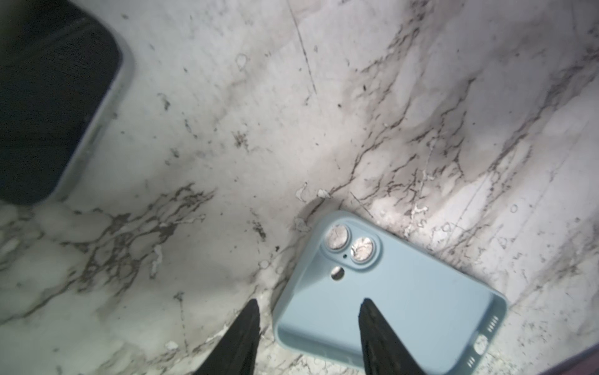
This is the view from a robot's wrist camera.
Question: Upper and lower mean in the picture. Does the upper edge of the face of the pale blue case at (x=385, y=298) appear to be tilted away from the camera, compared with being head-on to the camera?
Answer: No.

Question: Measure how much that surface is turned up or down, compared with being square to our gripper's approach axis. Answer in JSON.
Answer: {"direction": "up", "degrees": 16}

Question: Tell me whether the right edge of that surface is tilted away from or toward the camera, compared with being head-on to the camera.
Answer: Away.

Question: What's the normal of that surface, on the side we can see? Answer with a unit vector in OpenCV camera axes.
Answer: (0.18, 0.17, -0.97)

